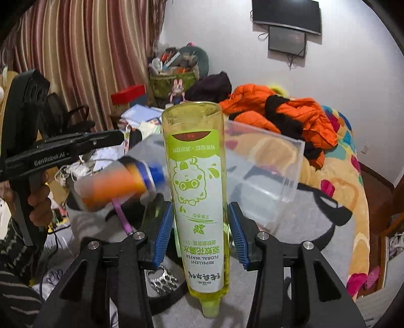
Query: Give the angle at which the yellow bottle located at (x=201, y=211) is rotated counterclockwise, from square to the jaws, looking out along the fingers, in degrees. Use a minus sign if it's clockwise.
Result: 6
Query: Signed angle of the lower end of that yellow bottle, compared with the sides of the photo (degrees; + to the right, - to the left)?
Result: 6
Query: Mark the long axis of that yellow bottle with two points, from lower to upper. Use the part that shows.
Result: (x=212, y=316) and (x=190, y=102)
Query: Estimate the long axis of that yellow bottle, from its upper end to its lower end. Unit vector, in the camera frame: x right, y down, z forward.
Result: x=0.10, y=0.99, z=0.02
